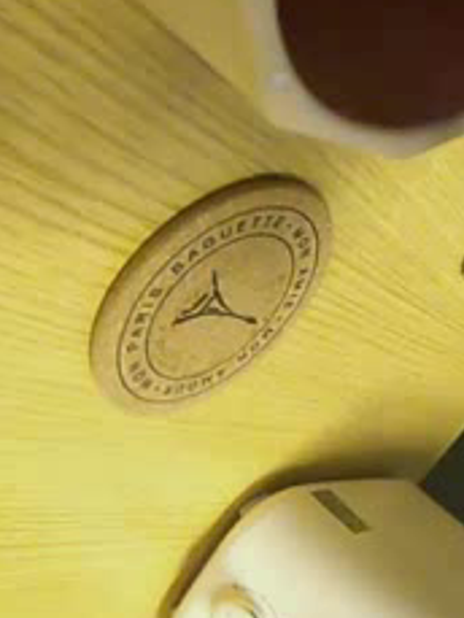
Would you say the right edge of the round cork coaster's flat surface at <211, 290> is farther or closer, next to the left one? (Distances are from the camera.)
farther
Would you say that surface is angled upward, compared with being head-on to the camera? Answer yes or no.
no
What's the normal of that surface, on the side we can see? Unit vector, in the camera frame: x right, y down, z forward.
[0.64, 0.53, -0.56]
